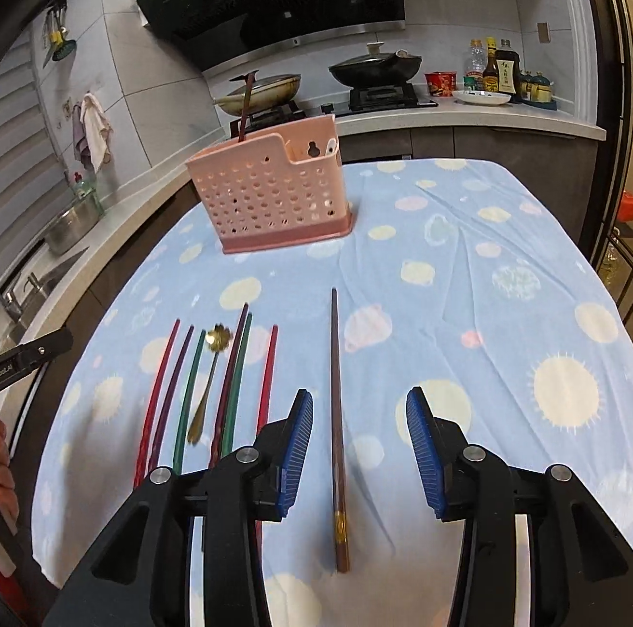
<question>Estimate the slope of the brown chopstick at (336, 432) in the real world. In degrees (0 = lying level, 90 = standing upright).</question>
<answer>0 degrees.</answer>
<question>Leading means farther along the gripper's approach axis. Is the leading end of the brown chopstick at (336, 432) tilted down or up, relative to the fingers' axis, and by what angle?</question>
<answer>33 degrees up.</answer>
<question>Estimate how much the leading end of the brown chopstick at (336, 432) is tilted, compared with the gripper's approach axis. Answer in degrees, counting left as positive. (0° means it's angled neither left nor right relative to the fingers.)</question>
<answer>4</answer>
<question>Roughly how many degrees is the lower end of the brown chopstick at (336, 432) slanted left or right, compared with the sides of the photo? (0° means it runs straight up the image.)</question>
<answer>2 degrees right.</answer>
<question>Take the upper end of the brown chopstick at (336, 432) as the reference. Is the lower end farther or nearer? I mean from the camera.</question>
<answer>Nearer.</answer>
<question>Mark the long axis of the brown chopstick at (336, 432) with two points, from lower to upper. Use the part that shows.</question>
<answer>(343, 572) and (334, 288)</answer>
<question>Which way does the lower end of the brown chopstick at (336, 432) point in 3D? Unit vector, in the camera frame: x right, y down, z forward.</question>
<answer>x=-0.04, y=0.72, z=-0.70</answer>
